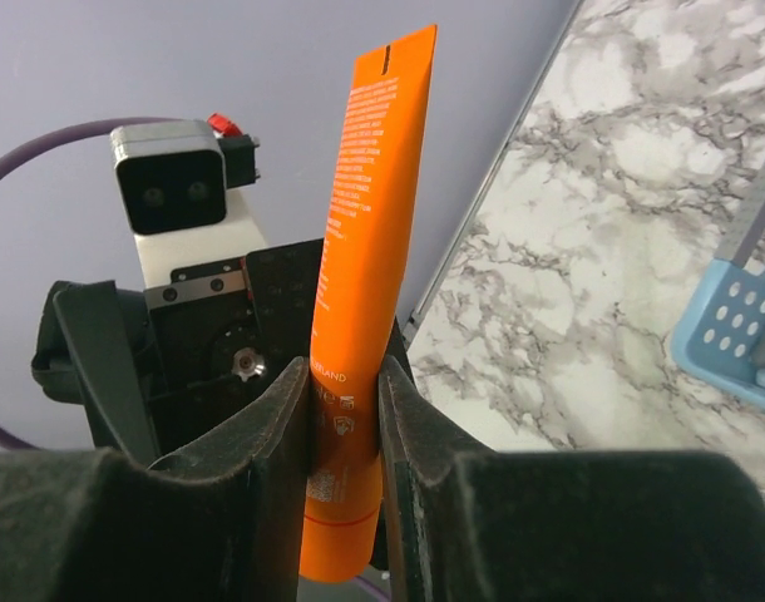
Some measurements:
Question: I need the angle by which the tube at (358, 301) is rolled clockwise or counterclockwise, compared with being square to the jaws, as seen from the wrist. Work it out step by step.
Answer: Ends: upper (388, 20); lower (328, 582)
Axis, lower to upper (right, down, forward): x=0.11, y=-0.98, z=-0.19
Fingers: x=-0.02, y=-0.76, z=0.65
Result: 9 deg CW

